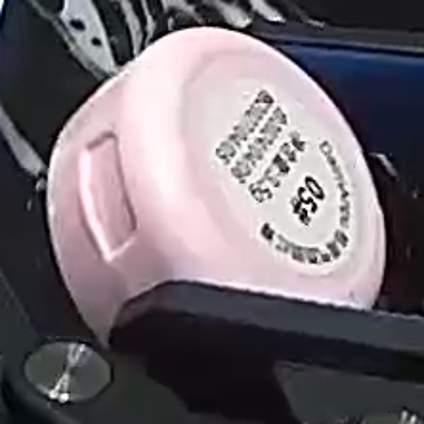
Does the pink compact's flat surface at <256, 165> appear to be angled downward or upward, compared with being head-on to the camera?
Up
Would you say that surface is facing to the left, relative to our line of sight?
Nope
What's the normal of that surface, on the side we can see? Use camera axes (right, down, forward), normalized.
[0.66, -0.44, -0.61]
